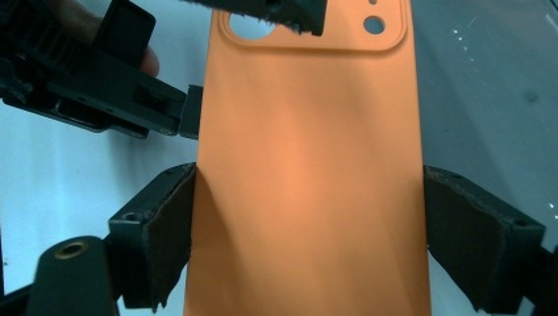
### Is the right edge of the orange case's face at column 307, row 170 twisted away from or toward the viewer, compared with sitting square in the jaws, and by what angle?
Toward the viewer by 1 degree

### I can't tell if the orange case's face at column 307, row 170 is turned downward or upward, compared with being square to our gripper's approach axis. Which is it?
Upward

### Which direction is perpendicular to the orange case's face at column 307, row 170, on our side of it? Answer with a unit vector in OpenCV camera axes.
x=-0.02, y=-0.15, z=-0.99

